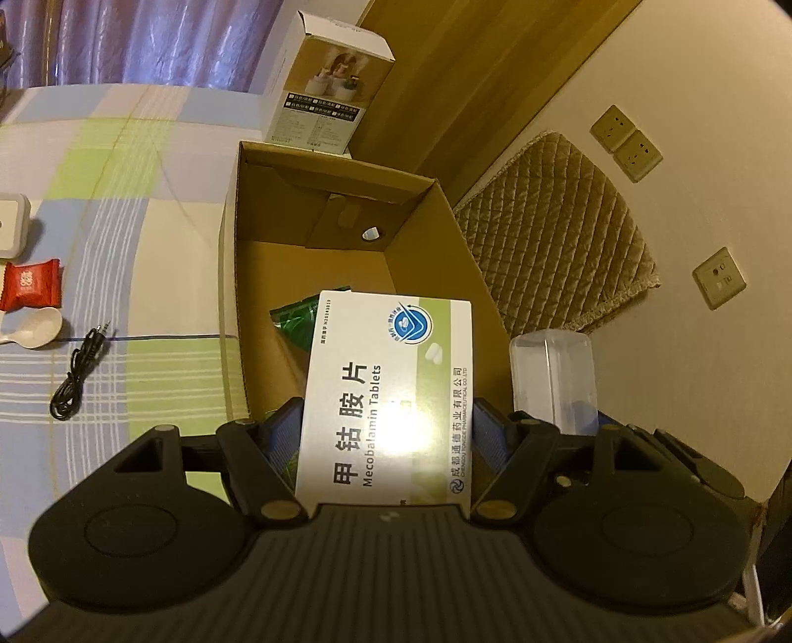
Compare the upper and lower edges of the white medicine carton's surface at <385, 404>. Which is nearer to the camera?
Lower.

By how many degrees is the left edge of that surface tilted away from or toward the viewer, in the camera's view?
Toward by 3 degrees.

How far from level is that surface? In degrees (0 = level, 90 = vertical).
27 degrees.

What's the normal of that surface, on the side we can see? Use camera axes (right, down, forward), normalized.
(0.07, -0.39, -0.92)

